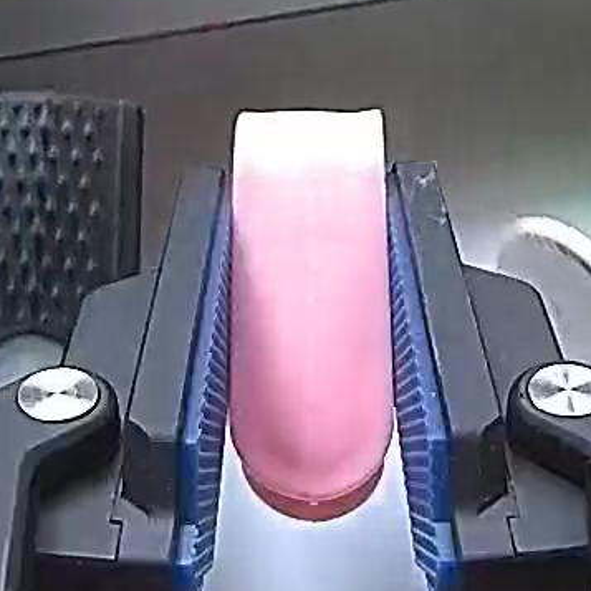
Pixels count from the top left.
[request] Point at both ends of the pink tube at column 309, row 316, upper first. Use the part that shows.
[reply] column 306, row 111 and column 312, row 520
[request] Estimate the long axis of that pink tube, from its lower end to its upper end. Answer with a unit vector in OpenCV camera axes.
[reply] x=-0.01, y=-0.97, z=0.23
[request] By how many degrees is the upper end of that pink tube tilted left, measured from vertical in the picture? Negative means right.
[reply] 1
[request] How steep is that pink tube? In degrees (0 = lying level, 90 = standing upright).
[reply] 4 degrees
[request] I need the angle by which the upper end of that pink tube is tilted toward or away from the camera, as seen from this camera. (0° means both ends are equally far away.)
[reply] 12 degrees away
